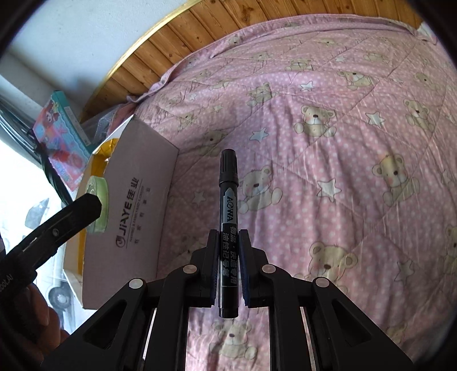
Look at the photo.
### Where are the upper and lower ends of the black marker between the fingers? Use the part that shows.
<228, 149> and <228, 318>

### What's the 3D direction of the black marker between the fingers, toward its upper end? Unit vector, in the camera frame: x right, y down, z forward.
x=0.00, y=-0.82, z=0.57

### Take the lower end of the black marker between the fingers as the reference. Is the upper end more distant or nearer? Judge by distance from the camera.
more distant

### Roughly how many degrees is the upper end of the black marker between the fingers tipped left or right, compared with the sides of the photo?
0 degrees

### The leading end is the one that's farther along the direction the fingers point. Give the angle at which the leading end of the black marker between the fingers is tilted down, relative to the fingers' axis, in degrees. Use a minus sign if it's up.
-41

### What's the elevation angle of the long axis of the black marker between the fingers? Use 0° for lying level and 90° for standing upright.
7 degrees

